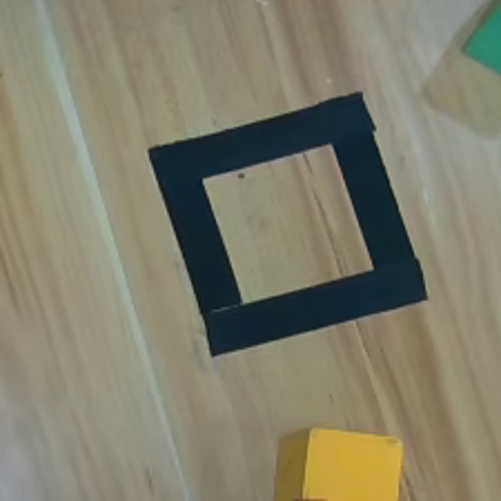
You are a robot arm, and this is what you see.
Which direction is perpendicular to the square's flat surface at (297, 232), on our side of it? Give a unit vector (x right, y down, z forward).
x=0.23, y=-0.32, z=-0.92
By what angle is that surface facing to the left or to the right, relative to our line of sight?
right by 17°
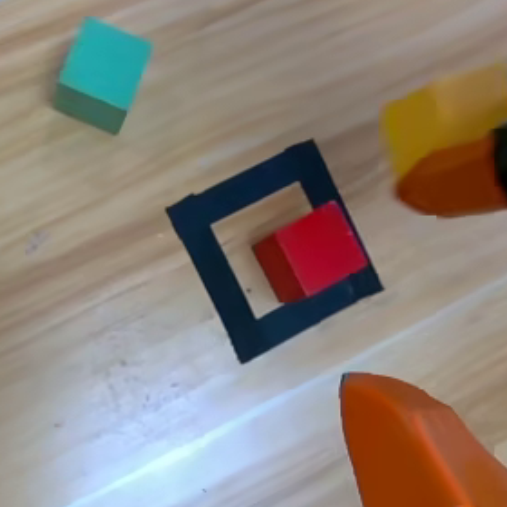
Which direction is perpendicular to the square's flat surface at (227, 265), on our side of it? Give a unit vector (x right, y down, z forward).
x=0.32, y=-0.16, z=-0.93
